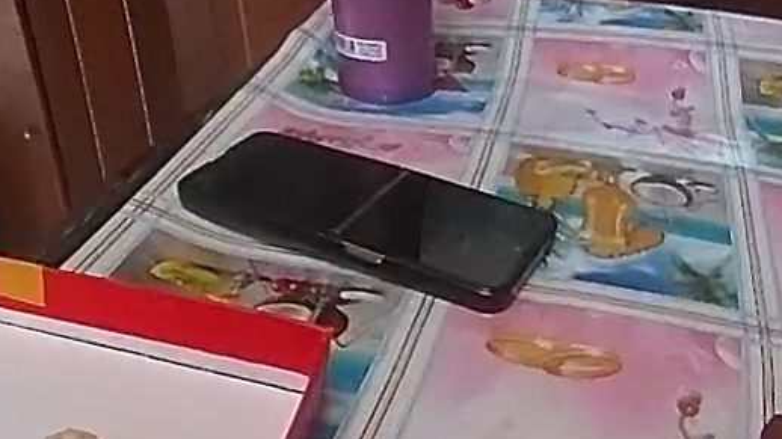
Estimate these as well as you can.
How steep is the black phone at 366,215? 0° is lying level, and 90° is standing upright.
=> 1 degree
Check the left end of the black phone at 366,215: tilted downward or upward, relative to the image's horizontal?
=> up
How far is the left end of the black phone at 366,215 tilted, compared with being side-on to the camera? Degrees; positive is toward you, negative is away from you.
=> -25
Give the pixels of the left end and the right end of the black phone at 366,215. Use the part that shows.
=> 183,161 and 546,274
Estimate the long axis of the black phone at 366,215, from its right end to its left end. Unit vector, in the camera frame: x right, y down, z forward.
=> (-0.89, -0.26, 0.38)
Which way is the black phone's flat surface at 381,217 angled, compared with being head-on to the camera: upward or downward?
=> up
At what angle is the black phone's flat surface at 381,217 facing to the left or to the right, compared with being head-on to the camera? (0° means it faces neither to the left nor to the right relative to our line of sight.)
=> right by 3 degrees
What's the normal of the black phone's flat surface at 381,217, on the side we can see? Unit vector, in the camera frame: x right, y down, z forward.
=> (0.03, -0.86, -0.52)
